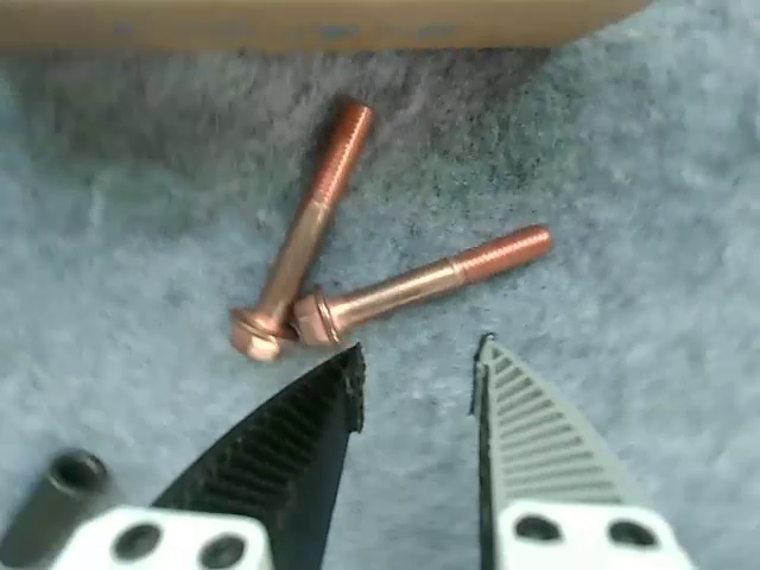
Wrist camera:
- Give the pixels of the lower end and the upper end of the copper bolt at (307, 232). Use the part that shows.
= (250, 357) and (365, 105)
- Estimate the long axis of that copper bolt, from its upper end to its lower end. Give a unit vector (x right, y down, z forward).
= [-0.42, 0.91, 0.05]
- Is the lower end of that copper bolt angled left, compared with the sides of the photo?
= yes
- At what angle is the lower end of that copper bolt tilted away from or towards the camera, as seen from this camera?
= away by 1°
